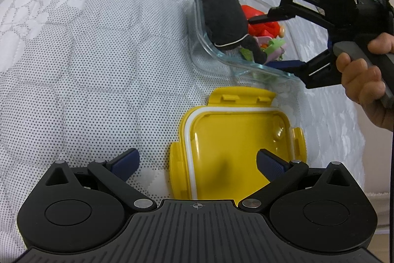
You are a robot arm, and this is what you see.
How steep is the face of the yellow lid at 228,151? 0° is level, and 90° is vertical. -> 0 degrees
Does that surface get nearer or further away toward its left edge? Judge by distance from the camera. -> nearer
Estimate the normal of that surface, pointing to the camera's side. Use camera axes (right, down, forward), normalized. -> [0.48, -0.17, -0.86]
